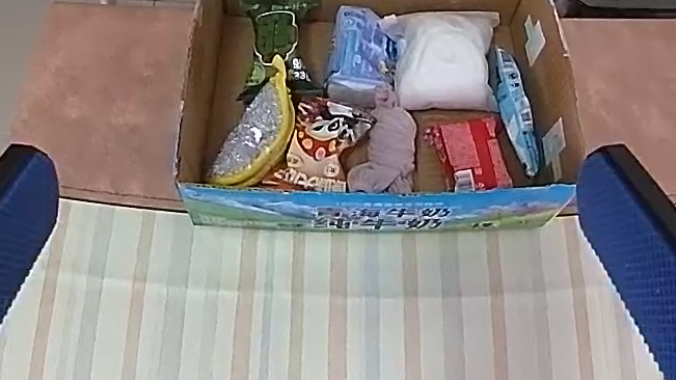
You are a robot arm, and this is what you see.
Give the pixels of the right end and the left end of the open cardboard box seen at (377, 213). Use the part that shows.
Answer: (576, 204) and (178, 206)
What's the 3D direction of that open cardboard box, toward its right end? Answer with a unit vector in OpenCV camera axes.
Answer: (1.00, 0.02, 0.02)
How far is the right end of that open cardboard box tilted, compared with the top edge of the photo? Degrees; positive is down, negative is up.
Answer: 0
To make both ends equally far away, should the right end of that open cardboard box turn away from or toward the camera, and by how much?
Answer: Turn it toward the camera by 5 degrees
